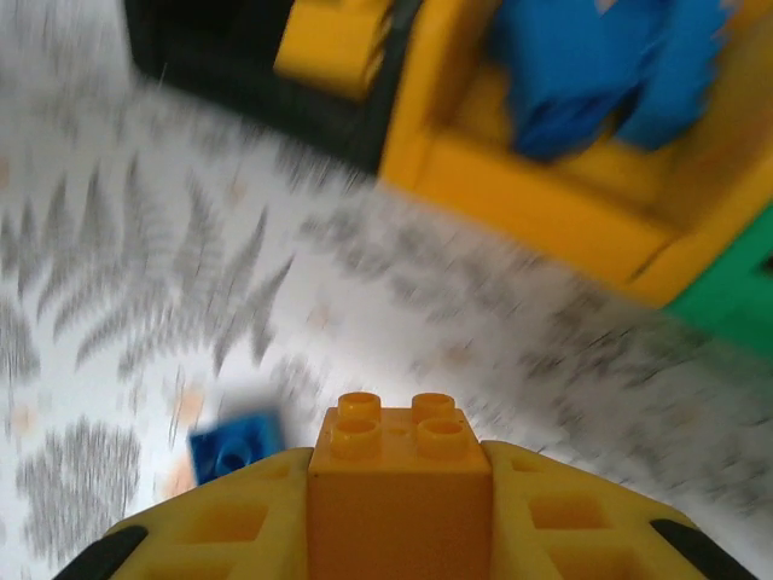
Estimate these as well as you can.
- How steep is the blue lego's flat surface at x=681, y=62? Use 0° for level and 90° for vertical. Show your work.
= Normal (right, down, forward): [0.02, -0.13, -0.99]
Up: [-0.06, -0.16, -0.98]
Result: 5 degrees
